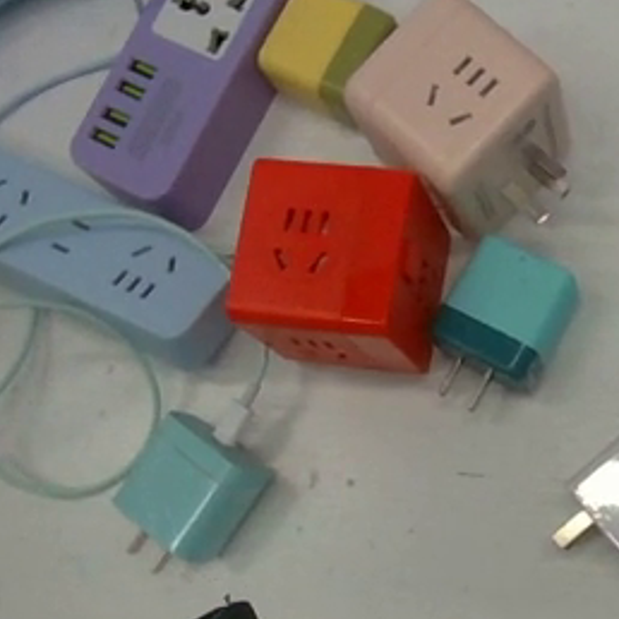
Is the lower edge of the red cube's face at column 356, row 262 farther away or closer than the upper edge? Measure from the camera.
Closer
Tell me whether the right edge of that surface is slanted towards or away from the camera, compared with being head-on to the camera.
Towards
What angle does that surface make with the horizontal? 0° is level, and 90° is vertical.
0 degrees
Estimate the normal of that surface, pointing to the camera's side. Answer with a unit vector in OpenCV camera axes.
[-0.36, -0.31, -0.88]
